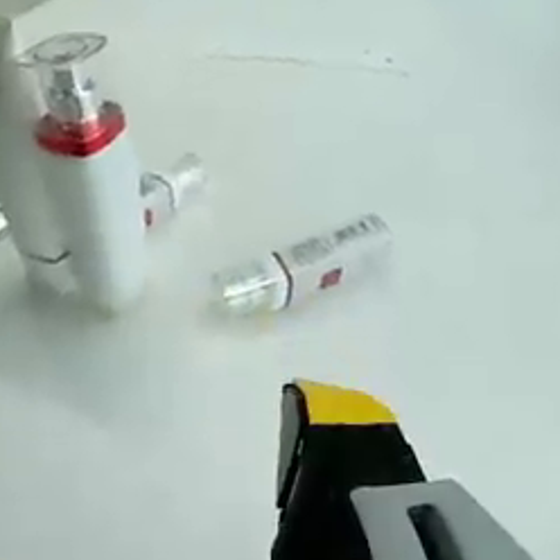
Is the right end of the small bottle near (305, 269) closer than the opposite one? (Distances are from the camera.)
nope
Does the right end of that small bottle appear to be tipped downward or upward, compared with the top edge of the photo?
upward
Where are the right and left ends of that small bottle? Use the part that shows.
(389, 229) and (218, 302)
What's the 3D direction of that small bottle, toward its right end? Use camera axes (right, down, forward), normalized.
(0.88, -0.32, 0.35)
